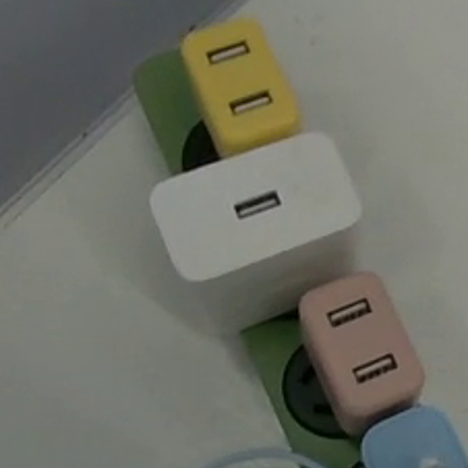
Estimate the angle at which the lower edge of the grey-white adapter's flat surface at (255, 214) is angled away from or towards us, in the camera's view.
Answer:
Towards us by 24°
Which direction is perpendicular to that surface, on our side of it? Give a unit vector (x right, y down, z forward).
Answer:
(-0.14, -0.38, -0.91)
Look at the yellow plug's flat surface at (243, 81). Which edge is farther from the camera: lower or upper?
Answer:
The upper edge
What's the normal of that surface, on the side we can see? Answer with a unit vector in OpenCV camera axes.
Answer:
(-0.18, -0.41, -0.89)
